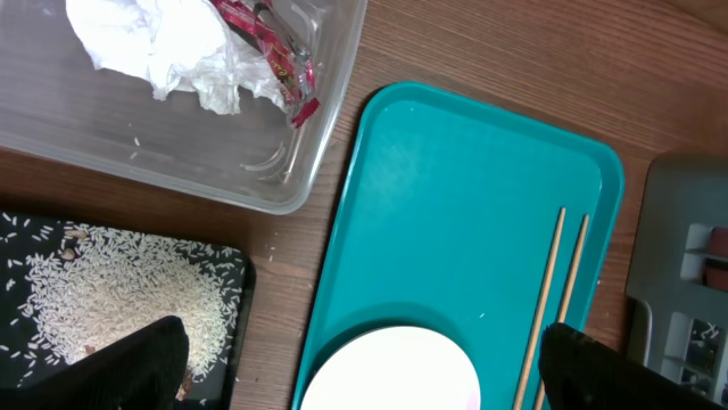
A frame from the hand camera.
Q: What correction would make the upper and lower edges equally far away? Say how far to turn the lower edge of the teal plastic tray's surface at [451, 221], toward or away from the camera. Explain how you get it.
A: Normal (right, down, forward): (0.22, 0.10, -0.97)
Result: Turn it toward the camera by 9 deg
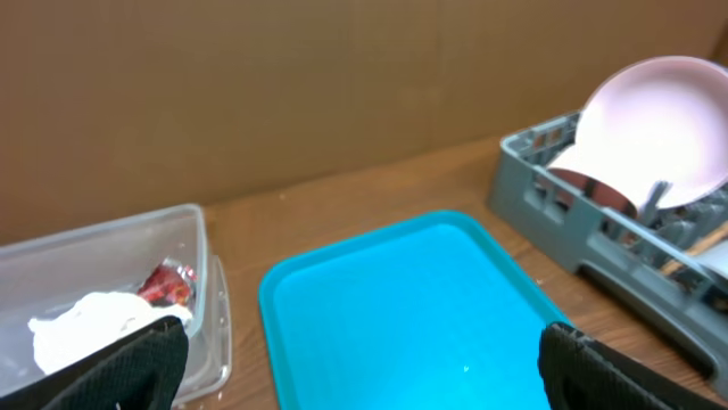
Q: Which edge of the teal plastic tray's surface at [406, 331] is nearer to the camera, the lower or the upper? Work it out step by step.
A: Normal (right, down, forward): (-0.07, -0.76, -0.65)
Result: The lower edge
